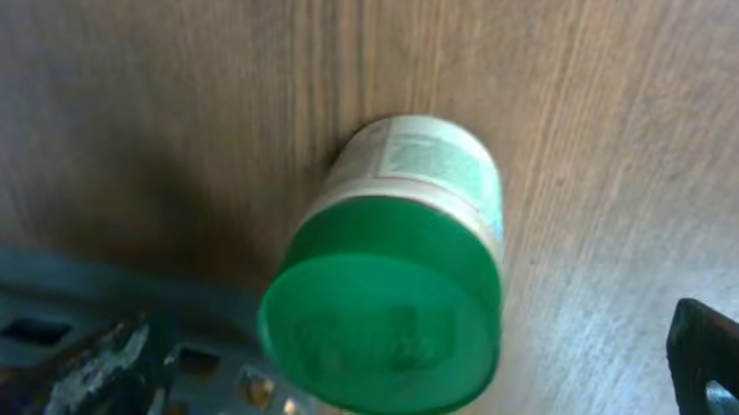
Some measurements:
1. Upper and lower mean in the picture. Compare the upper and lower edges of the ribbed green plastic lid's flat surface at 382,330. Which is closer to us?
the upper edge
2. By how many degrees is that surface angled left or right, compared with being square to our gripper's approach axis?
6 degrees left
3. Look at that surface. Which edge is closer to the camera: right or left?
the right edge
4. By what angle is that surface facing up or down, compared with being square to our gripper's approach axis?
3 degrees down
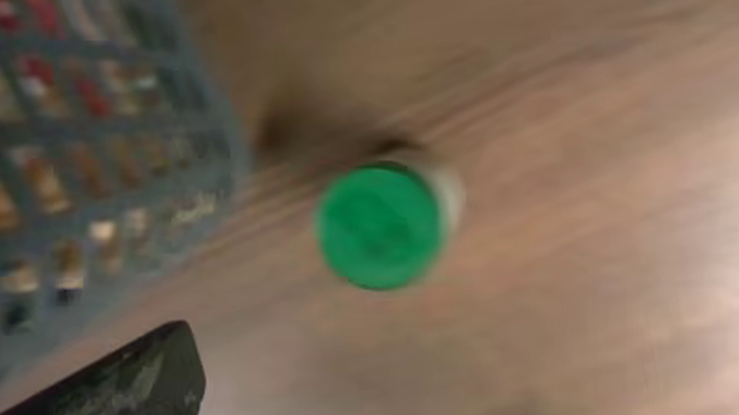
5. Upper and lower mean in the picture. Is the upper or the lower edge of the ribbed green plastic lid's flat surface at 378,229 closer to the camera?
the upper edge
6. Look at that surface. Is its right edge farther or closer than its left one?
closer
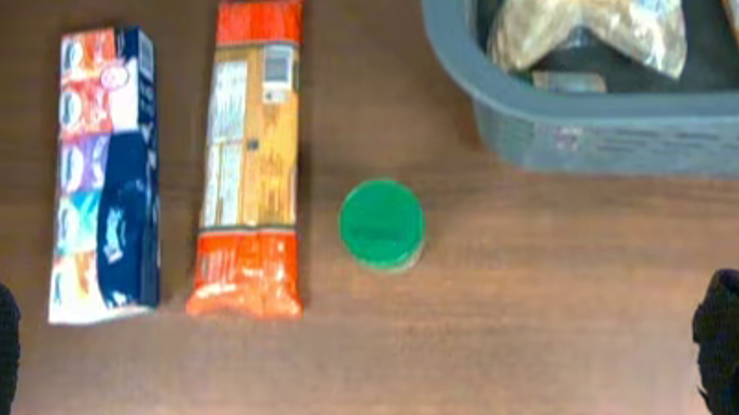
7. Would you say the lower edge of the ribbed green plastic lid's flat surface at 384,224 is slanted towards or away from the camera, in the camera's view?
towards the camera
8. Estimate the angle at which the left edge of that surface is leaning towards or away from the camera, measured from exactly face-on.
7 degrees away from the camera
